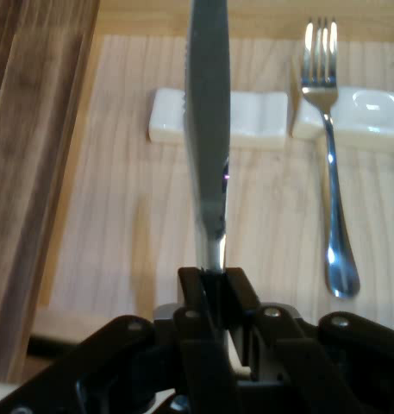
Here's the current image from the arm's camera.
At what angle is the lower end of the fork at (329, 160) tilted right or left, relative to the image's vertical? 6 deg right.
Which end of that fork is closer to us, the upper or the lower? Lower.
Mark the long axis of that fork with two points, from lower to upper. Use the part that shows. (344, 298) and (315, 19)
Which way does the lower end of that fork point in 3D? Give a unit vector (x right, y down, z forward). [0.02, 0.96, -0.28]
